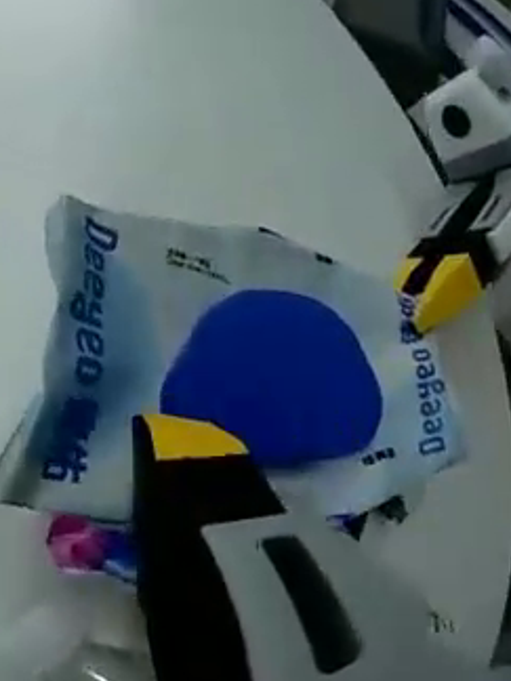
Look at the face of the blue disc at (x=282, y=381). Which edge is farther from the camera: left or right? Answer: The right edge.
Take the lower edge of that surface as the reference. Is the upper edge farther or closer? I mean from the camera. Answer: Farther.
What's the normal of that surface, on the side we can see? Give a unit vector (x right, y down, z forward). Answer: x=0.55, y=-0.35, z=-0.76
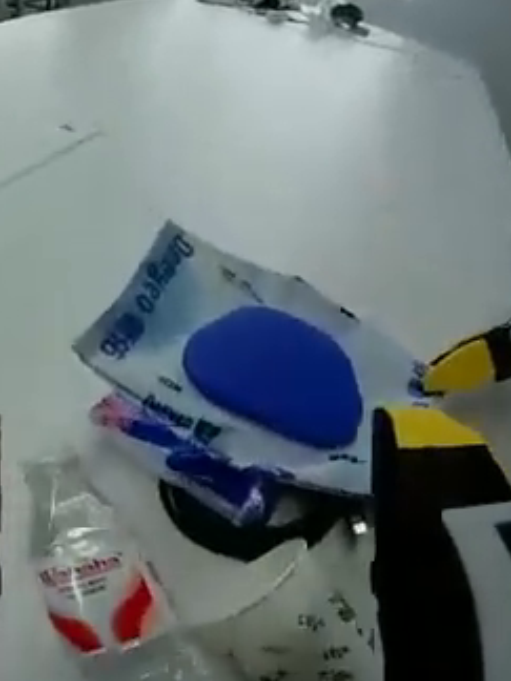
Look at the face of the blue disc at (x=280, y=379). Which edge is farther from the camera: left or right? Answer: The right edge.
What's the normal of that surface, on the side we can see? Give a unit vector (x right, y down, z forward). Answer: x=0.34, y=-0.47, z=-0.81
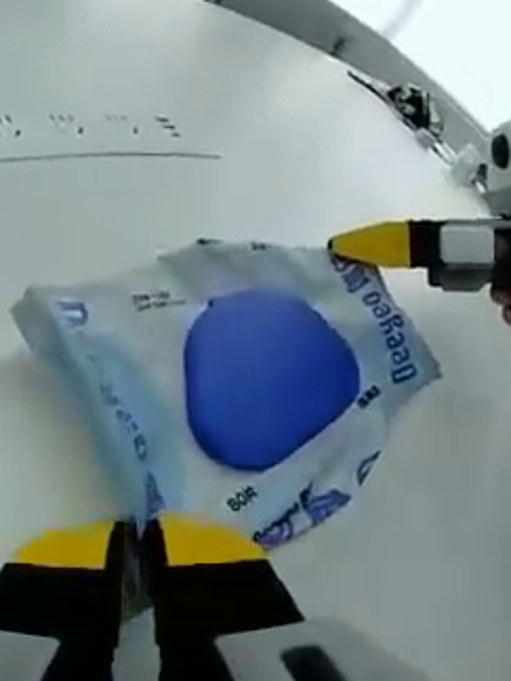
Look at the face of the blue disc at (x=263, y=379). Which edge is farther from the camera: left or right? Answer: The right edge.
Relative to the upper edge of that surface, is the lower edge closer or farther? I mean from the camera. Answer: Closer.
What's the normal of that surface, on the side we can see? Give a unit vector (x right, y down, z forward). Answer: x=0.60, y=-0.48, z=-0.64
